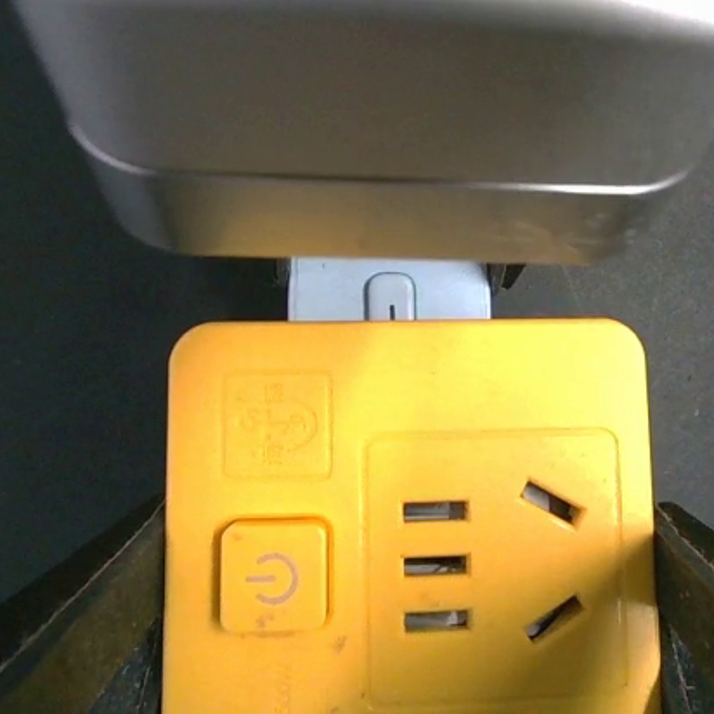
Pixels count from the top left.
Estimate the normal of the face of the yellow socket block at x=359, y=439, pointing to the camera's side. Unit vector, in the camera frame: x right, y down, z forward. (-0.02, -0.03, -1.00)
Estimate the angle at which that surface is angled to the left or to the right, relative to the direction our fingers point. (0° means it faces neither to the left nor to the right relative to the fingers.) 5° right
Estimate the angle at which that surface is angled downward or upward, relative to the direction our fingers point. 32° up
